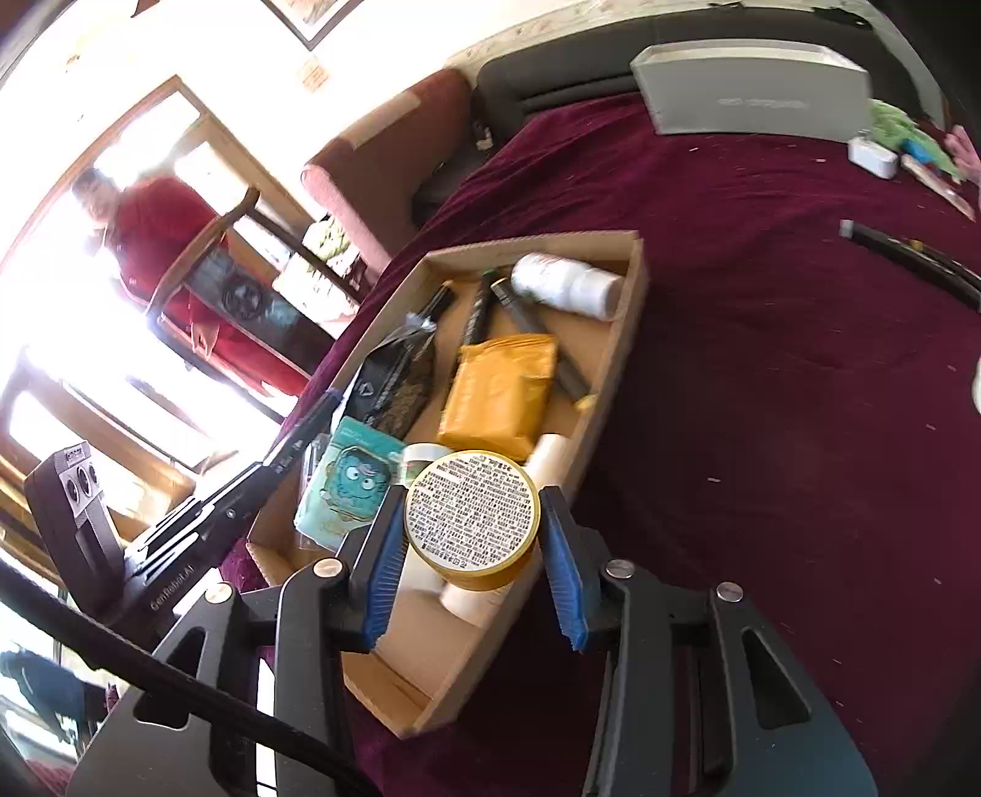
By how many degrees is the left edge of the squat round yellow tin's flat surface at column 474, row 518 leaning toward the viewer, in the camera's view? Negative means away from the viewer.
-3
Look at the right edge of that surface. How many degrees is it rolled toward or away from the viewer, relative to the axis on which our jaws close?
toward the viewer by 4°
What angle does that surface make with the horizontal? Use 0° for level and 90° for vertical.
26°
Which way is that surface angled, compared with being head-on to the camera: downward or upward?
upward
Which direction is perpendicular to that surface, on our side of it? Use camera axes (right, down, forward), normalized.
x=-0.02, y=-0.67, z=-0.74
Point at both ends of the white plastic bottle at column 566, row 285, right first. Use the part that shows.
column 619, row 302 and column 512, row 270
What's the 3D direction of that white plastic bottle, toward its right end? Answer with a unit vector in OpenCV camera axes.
x=0.67, y=0.41, z=-0.62
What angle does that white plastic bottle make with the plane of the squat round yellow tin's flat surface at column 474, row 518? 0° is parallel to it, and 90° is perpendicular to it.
10°
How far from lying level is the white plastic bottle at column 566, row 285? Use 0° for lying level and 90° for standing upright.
3°
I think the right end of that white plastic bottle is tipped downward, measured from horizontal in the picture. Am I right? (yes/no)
yes
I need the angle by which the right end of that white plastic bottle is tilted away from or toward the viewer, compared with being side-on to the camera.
toward the viewer by 35°
